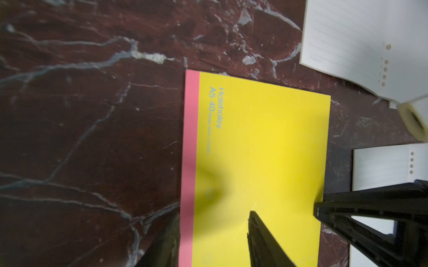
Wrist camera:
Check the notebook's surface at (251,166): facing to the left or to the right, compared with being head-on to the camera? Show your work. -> Normal (right, down, forward): [0.37, 0.03, -0.93]
Result: right
